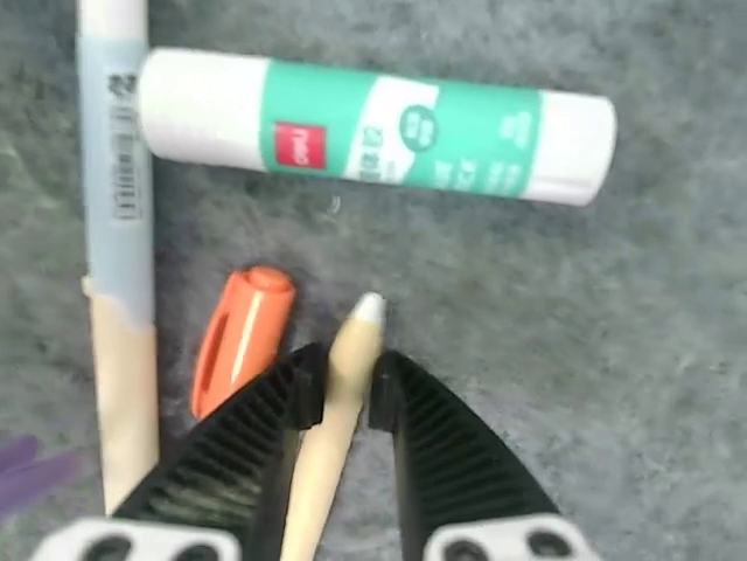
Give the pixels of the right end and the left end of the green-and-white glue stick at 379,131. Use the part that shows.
611,159 and 139,101
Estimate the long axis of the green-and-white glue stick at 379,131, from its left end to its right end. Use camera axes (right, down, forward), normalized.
[0.99, 0.12, -0.03]
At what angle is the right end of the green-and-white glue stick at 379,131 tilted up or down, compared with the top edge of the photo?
Down by 7 deg.
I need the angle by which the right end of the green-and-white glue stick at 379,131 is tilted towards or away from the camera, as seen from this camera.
Towards the camera by 3 deg.
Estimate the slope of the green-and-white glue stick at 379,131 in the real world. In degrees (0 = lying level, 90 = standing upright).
1 deg.
